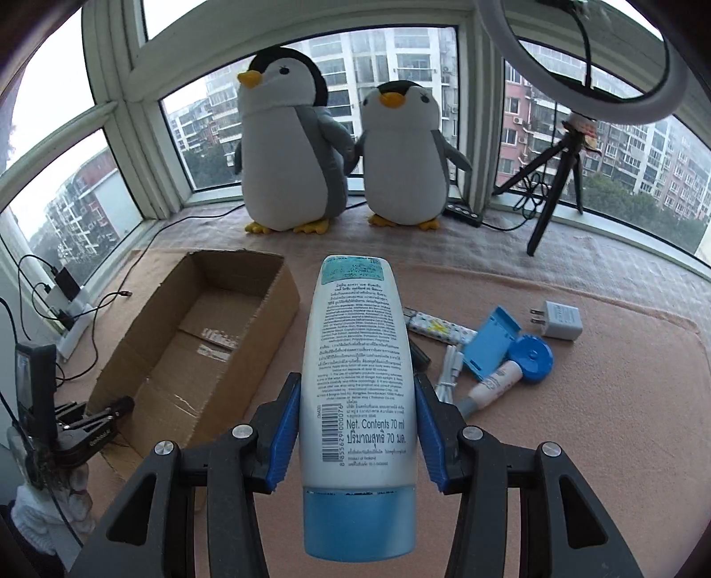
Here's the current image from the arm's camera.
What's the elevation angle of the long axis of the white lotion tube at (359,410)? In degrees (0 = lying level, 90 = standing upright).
9 degrees.
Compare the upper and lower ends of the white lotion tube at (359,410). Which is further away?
The upper end.
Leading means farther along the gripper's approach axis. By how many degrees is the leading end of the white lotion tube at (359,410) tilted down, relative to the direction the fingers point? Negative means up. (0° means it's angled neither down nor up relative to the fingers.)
-43
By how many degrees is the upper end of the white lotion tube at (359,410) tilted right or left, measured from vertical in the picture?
0 degrees.
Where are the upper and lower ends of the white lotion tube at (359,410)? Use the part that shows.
(359,255) and (358,561)
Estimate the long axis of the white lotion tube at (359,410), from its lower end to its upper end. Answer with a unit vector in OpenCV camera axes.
[0.01, -0.81, 0.58]
